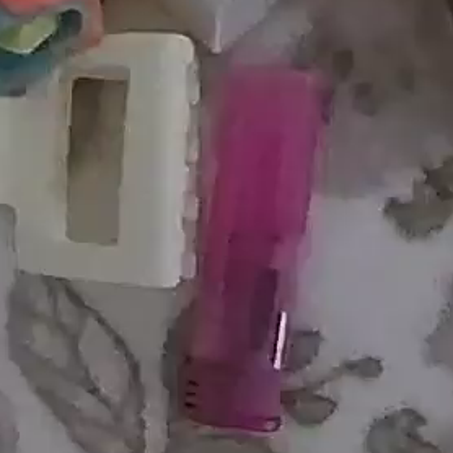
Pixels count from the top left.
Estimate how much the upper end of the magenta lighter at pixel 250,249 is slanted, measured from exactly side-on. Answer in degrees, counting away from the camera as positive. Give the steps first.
Ends: upper 278,63; lower 219,432
Axis, lower to upper (right, down, forward): (0.15, -0.99, -0.05)
Result: -4
